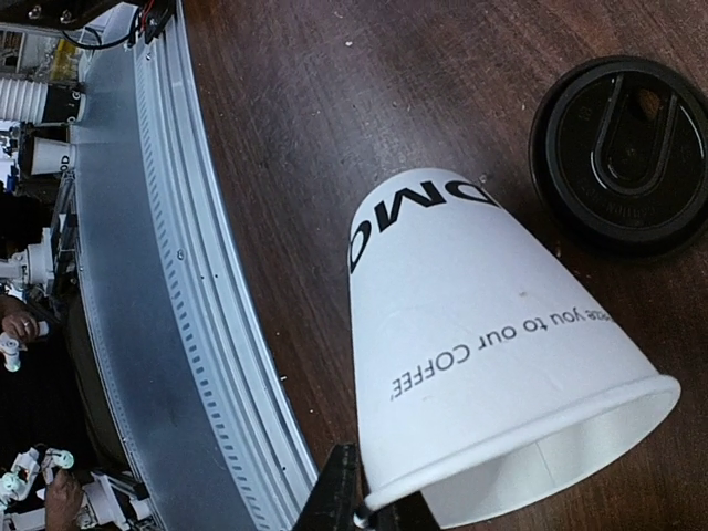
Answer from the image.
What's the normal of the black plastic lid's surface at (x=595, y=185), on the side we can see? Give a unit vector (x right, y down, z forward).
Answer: [-0.60, 0.10, -0.80]
